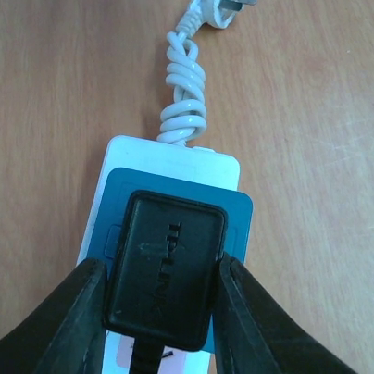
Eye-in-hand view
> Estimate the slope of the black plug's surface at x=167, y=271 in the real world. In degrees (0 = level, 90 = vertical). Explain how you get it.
Normal (right, down, forward): (0.03, -0.23, -0.97)
Up: (0.02, -0.20, -0.98)
Result: 2 deg.
